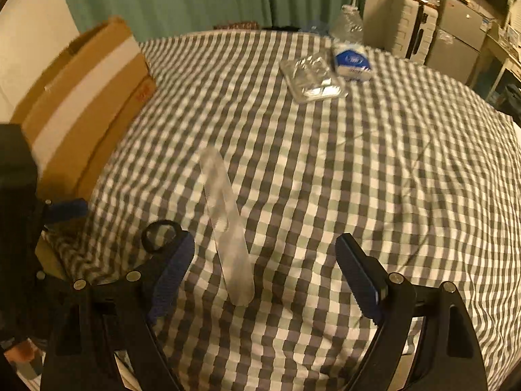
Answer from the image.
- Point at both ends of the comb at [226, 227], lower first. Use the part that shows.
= [248, 306] and [209, 146]
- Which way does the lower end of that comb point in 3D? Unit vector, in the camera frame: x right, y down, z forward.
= [0.28, 0.87, -0.41]
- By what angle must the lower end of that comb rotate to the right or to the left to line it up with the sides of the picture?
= turn it left by 14°
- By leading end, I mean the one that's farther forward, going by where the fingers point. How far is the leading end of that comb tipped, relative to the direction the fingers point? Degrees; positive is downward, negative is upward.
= -45
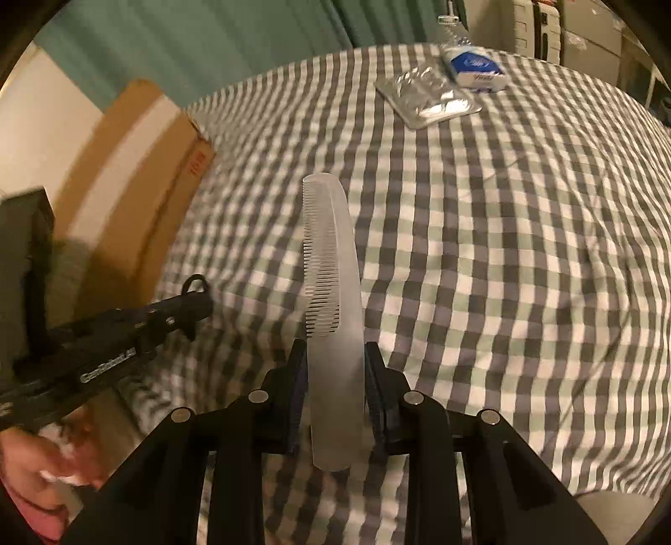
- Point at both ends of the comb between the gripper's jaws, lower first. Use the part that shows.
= [342, 470] and [323, 173]
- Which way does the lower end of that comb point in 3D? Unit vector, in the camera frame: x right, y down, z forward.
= [0.07, 0.93, -0.36]
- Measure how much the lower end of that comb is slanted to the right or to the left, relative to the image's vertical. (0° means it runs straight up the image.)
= right by 4°
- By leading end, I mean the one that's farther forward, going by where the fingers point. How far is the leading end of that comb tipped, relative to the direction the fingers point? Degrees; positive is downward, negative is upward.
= -56
